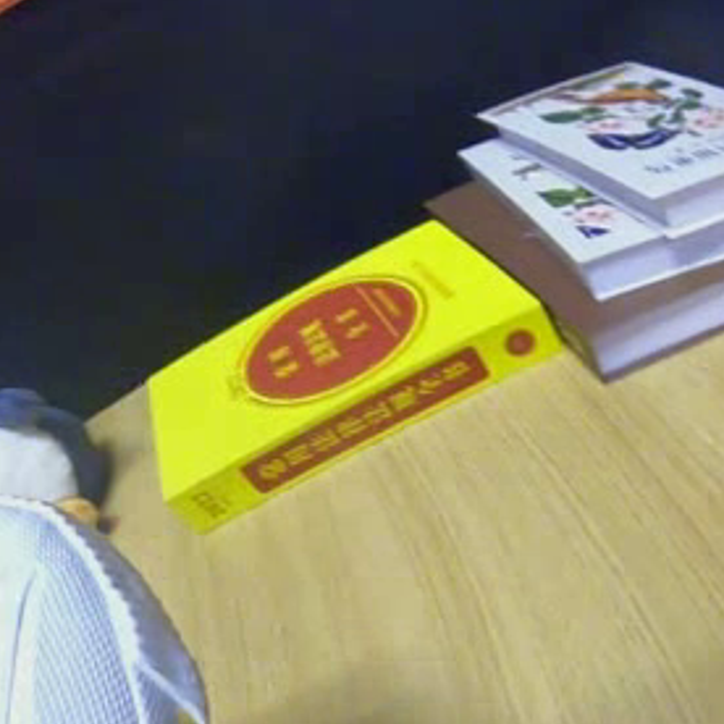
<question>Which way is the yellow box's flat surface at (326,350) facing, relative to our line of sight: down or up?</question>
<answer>Up.</answer>
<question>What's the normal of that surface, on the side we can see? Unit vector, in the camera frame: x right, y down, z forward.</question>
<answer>x=-0.47, y=-0.72, z=-0.51</answer>
